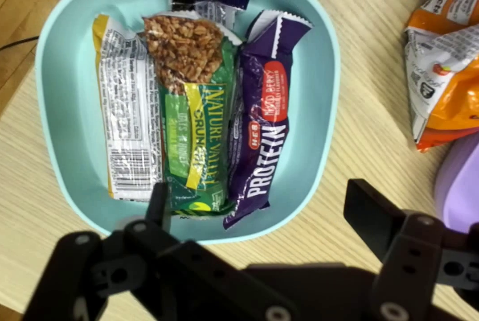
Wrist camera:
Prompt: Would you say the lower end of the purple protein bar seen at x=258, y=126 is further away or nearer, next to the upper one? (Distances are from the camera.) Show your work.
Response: Ends: lower x=245, y=232; upper x=273, y=10
Axis, upper to lower (right, down, forward): (-0.10, 0.90, 0.41)
Result: further away

